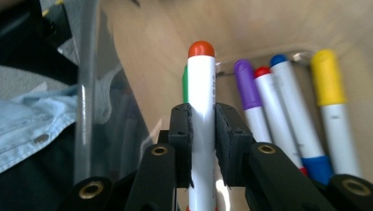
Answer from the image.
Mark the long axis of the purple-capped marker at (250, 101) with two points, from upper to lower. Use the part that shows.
(239, 59) and (262, 143)
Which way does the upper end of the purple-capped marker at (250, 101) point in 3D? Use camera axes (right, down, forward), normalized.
x=-0.18, y=-0.96, z=0.22
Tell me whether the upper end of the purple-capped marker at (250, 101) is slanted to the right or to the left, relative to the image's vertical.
left
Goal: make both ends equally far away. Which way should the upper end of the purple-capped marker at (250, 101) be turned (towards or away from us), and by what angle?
turn it 10 degrees towards us
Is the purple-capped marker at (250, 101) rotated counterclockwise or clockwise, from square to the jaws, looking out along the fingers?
CCW
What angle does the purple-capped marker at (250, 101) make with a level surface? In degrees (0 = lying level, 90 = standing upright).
1 degree
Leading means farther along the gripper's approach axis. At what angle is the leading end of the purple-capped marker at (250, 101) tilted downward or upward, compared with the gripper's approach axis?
59 degrees up
